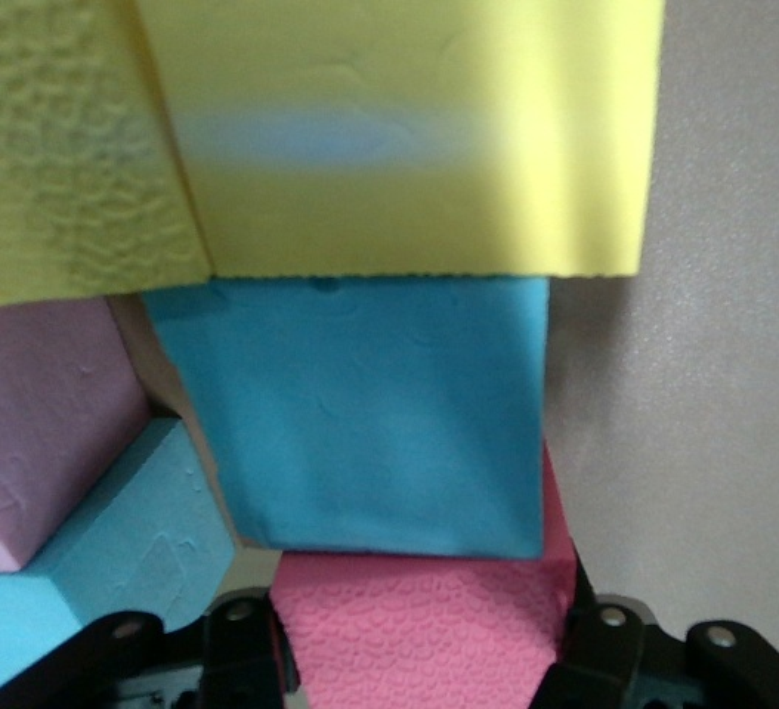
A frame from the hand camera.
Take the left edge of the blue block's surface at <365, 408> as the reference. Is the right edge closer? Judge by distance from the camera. yep
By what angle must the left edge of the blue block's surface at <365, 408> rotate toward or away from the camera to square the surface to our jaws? turn it 6 deg toward the camera
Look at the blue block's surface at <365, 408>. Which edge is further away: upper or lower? lower
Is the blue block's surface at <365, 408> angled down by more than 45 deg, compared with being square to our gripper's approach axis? nope
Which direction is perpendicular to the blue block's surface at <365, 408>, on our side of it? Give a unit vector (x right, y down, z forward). x=-0.22, y=0.50, z=-0.84
